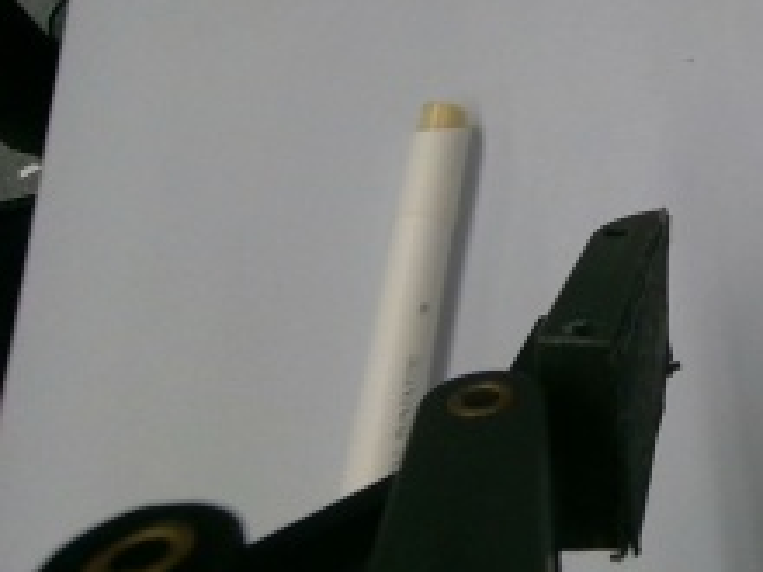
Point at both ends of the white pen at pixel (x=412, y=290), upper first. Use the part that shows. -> (x=452, y=104) and (x=370, y=492)
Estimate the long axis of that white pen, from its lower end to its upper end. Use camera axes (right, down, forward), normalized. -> (0.18, -0.96, 0.20)
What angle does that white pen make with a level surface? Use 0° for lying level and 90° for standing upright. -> 0 degrees
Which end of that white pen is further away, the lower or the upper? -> the upper end
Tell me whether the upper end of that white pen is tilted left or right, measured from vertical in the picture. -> right
